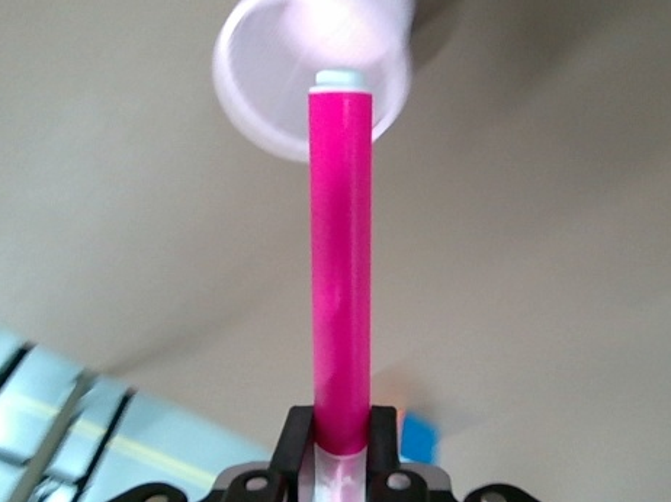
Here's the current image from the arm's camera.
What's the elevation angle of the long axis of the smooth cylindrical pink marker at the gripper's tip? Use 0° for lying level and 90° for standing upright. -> 25°
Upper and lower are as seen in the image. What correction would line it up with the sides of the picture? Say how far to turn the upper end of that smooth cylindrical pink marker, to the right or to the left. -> Turn it 1° right
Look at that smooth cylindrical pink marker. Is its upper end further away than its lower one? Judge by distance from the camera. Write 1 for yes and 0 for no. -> 0
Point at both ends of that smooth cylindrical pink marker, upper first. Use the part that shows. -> x=339, y=70 and x=344, y=455
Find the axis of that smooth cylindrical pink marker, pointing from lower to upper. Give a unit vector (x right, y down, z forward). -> (-0.02, -0.94, -0.33)
